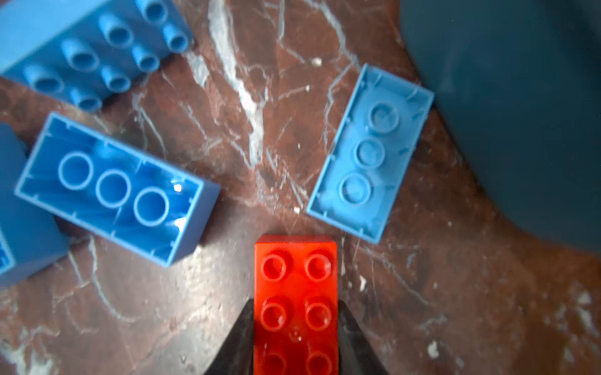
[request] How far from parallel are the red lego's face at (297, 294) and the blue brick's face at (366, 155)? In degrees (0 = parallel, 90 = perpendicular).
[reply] 2°
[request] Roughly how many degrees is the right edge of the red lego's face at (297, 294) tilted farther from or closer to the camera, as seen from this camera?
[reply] 1° closer
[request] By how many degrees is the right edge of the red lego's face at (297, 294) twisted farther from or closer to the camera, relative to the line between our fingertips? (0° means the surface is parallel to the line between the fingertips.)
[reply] 2° closer
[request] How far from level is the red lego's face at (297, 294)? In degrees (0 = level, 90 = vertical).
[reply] 2°
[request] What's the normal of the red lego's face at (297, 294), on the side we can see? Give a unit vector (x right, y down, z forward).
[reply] x=0.00, y=-0.09, z=-1.00
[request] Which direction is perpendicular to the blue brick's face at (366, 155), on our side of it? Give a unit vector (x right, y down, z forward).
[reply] x=-0.03, y=-0.10, z=-0.99
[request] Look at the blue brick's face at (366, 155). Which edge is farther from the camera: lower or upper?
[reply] Upper
